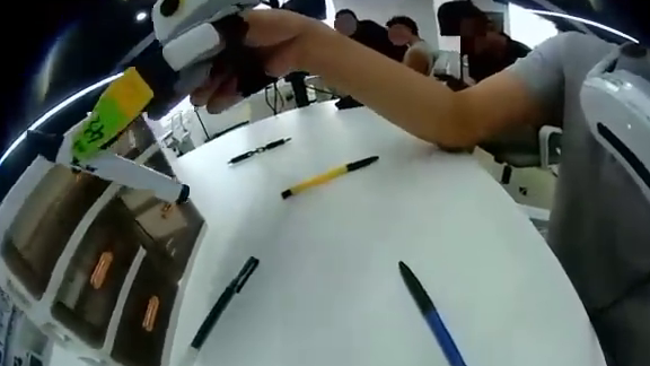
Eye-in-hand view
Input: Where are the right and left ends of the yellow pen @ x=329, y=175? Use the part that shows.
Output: x=379, y=157 and x=281, y=196
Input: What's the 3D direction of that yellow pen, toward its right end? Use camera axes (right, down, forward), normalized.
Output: x=0.91, y=-0.38, z=0.18
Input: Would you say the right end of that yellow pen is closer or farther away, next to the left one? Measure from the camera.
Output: Farther away.
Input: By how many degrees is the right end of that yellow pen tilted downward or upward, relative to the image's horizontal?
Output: Up by 22 degrees.
